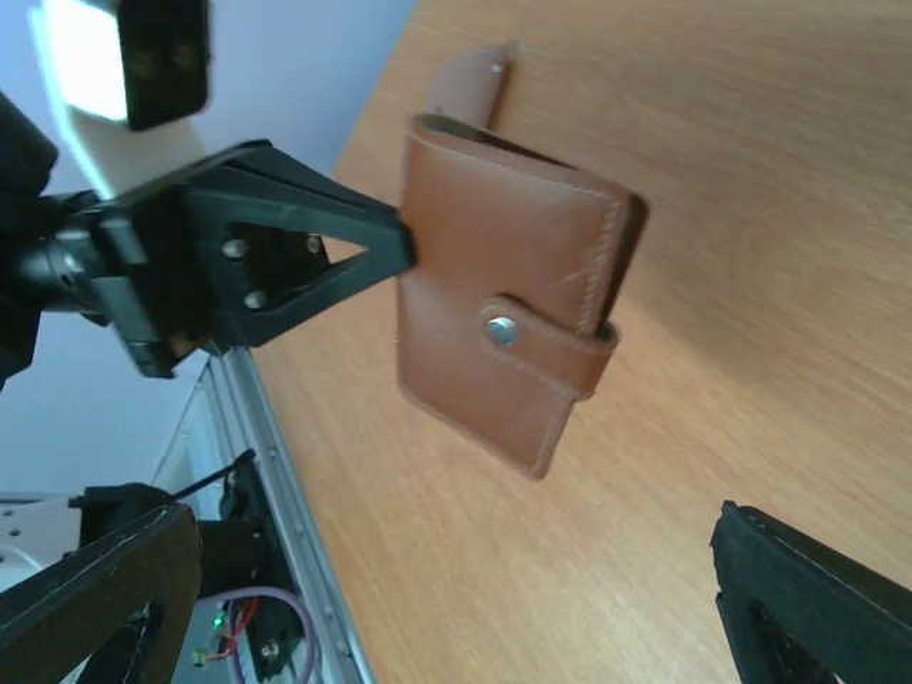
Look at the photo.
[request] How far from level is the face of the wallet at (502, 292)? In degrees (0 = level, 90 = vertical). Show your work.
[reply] Normal (right, down, forward): [-0.63, 0.35, -0.70]
Up: [-0.73, -0.23, -0.65]
Result: 35°
